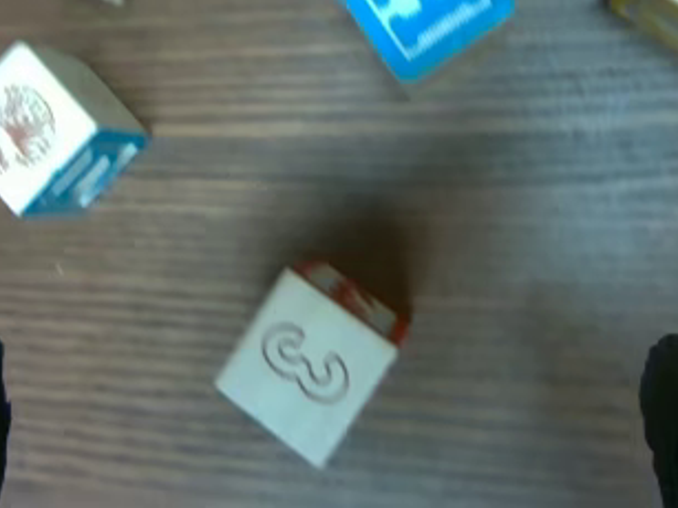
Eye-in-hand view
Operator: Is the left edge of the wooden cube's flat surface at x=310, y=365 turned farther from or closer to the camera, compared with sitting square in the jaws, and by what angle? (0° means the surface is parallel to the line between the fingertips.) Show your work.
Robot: Normal (right, down, forward): [-0.21, 0.10, -0.97]
Line between the fingertips: [1.00, 0.01, -0.01]
Result: 12 deg farther
